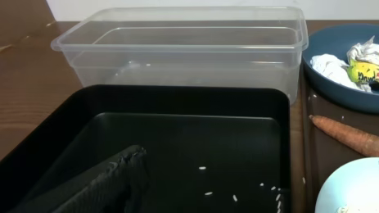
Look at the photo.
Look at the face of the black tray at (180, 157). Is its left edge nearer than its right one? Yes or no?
no
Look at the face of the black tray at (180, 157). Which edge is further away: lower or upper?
upper
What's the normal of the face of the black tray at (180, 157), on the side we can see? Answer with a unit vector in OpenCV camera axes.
(-0.19, -0.75, -0.63)
